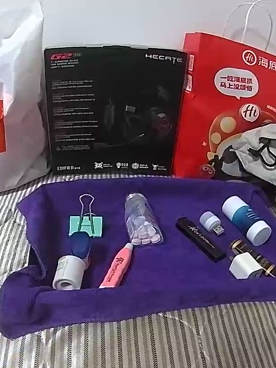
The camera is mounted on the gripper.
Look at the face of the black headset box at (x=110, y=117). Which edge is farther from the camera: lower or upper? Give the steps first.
Normal (right, down, forward): [0.10, 0.48, -0.87]
Result: lower
